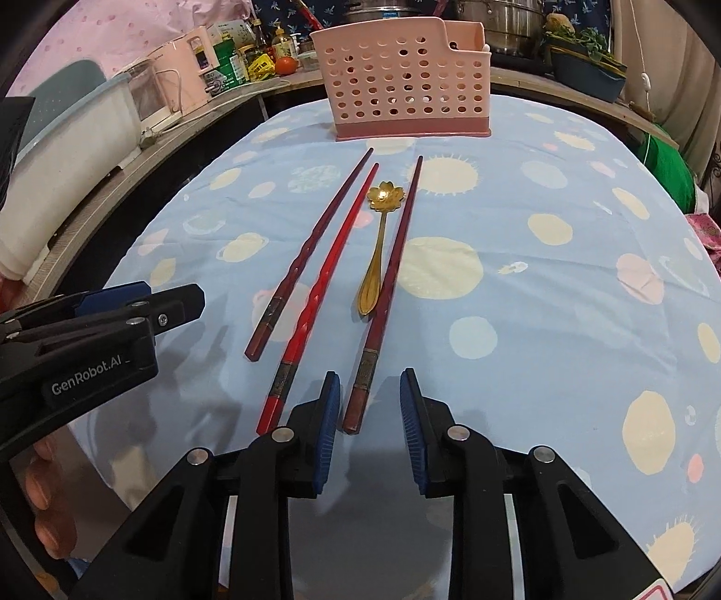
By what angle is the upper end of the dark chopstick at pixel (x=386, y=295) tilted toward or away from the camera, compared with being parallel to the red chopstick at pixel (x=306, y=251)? 1° away
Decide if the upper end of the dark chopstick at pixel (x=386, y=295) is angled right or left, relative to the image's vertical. Right
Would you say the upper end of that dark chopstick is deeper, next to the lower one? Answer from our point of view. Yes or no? Yes
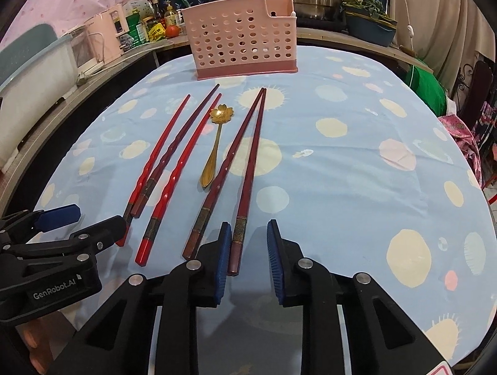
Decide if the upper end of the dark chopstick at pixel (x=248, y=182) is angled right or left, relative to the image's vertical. Right
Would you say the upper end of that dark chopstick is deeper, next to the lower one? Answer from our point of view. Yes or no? Yes
